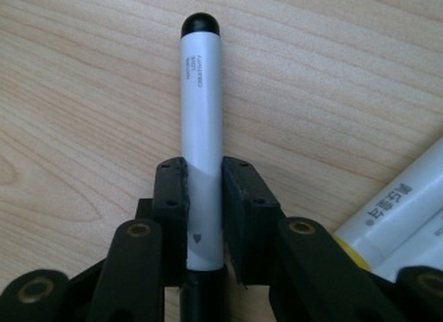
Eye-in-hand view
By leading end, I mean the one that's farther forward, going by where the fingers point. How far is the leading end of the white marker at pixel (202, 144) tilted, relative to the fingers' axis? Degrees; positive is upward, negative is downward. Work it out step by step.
Ends: upper (199, 13); lower (205, 270)
Axis, lower to upper (right, down, forward): x=-0.02, y=-1.00, z=-0.01
Fingers: x=-0.15, y=-0.31, z=0.94
Result: 73

